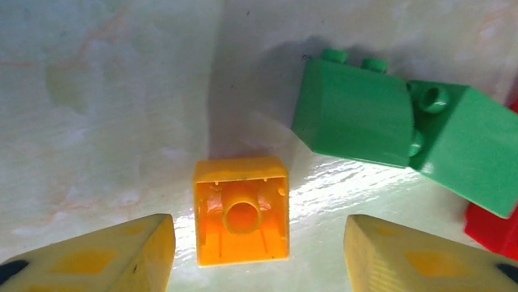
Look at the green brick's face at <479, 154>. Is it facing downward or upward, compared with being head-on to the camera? down
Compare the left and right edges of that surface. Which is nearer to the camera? left
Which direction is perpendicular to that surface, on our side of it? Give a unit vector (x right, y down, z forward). (0.11, 0.27, -0.96)
